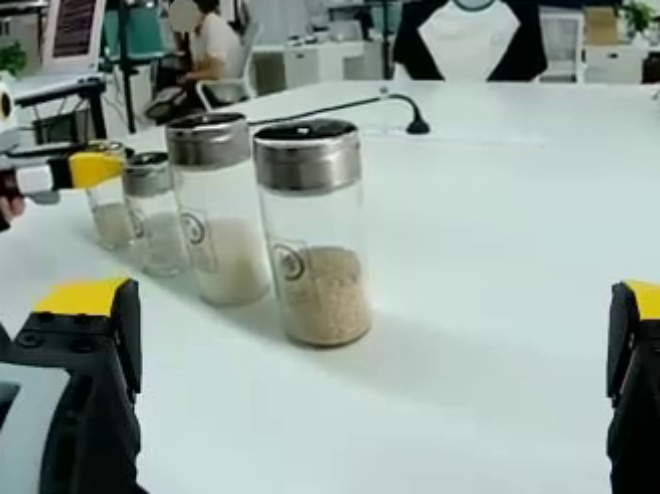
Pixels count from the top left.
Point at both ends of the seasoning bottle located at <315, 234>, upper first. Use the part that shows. <305, 120> and <329, 346>
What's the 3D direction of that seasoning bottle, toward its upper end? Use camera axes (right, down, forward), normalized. (-0.07, -0.86, -0.50)
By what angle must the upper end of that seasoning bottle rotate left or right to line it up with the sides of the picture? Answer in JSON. {"turn": "right", "degrees": 6}
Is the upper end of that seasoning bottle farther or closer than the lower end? closer
